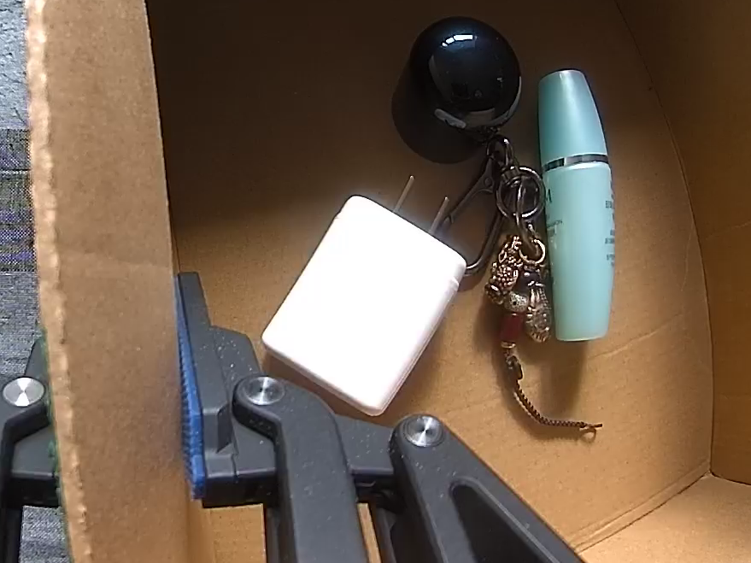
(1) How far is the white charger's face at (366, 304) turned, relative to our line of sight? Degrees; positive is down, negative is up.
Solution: -6
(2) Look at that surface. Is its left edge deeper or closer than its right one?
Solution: closer
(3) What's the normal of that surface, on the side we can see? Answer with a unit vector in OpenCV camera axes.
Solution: x=0.16, y=-0.14, z=-0.98
